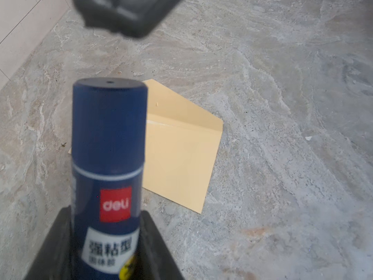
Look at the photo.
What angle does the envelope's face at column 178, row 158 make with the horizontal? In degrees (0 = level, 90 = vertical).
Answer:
1 degree.
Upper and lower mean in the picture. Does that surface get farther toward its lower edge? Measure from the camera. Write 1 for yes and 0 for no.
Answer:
0
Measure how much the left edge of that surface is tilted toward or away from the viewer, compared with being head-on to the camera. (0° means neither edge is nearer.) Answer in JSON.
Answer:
{"direction": "away", "degrees": 7}
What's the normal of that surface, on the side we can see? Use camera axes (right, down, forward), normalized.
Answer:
x=-0.09, y=-0.48, z=-0.87
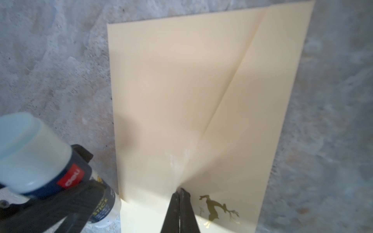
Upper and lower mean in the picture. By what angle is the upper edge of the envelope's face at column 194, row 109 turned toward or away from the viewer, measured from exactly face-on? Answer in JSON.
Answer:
{"direction": "toward", "degrees": 7}
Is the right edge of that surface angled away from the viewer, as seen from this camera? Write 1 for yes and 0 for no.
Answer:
0
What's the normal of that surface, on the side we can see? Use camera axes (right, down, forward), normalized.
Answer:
x=-0.27, y=0.17, z=-0.95
